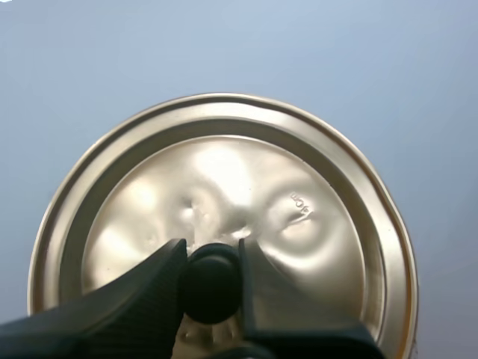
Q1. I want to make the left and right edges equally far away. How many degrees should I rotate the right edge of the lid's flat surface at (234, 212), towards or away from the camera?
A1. turn it away from the camera by 6 degrees

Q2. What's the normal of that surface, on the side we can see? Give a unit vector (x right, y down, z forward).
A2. x=-0.09, y=-0.13, z=-0.99

